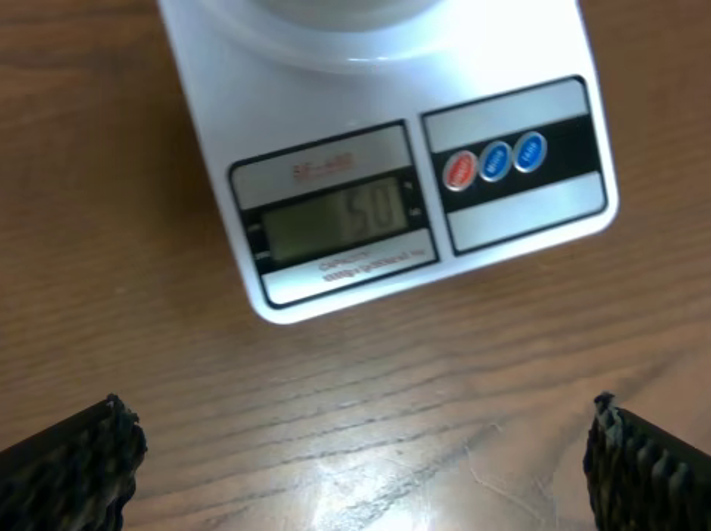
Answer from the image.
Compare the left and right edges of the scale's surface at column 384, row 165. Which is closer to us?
the left edge
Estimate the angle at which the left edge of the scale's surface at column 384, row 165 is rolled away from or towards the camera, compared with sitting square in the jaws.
9° towards the camera
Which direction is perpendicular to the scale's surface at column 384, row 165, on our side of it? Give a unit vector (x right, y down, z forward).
x=0.12, y=0.09, z=-0.99
